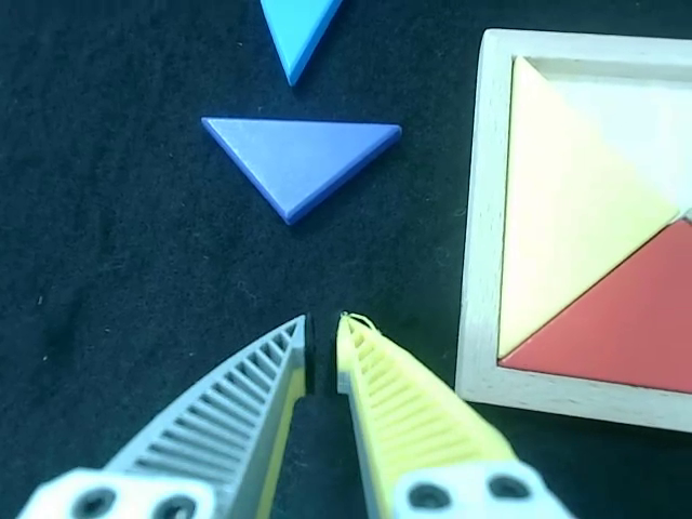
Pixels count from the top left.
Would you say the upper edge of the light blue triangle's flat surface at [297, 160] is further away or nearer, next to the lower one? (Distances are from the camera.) Further away.
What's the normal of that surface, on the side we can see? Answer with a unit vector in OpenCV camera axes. (-0.06, -0.23, -0.97)
